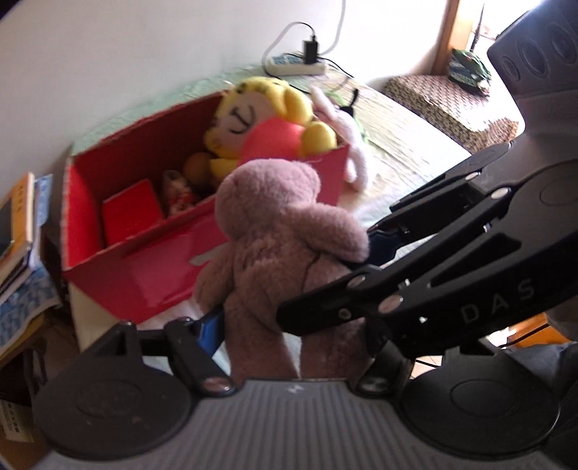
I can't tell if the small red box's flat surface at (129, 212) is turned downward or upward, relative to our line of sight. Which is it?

Up.

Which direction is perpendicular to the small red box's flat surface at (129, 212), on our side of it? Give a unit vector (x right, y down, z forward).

x=0.03, y=-0.57, z=-0.82

